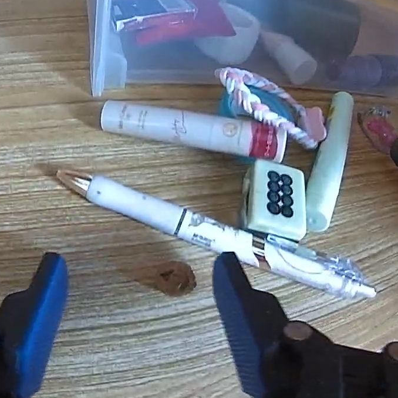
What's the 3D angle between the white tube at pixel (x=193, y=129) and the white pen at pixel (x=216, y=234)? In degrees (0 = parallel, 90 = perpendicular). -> 12°
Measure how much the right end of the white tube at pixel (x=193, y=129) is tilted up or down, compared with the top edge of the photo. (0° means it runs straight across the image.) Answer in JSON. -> {"direction": "down", "degrees": 9}
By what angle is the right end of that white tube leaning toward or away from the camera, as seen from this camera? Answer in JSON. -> {"direction": "toward", "degrees": 8}
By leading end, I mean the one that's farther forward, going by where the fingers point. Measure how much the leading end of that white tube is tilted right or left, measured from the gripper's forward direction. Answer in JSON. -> {"direction": "left", "degrees": 72}
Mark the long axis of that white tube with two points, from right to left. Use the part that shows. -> (x=285, y=145) and (x=100, y=115)
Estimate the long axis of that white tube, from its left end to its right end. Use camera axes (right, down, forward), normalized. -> x=0.98, y=0.19, z=-0.09
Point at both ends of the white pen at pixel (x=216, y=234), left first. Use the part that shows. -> (x=56, y=173) and (x=376, y=290)
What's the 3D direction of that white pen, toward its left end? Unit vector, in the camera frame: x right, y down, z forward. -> x=-0.94, y=-0.35, z=-0.04
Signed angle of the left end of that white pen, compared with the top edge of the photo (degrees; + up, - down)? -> 20
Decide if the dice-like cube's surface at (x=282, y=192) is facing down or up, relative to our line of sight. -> up
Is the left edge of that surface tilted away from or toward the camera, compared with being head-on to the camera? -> toward
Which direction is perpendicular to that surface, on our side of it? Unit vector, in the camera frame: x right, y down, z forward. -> x=0.25, y=-0.53, z=-0.81
